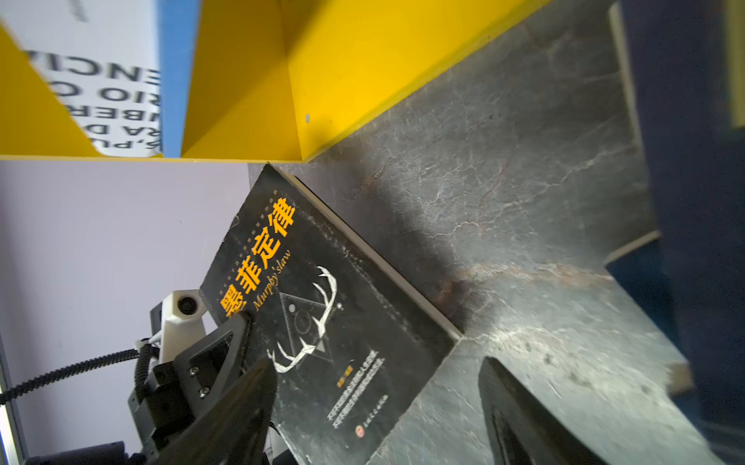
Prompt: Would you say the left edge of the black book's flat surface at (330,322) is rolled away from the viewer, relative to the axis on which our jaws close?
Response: yes

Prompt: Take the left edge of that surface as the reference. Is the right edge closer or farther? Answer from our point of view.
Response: closer

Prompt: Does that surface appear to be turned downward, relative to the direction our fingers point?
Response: no

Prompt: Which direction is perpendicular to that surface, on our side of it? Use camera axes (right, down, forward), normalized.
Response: (-0.49, -0.04, -0.87)

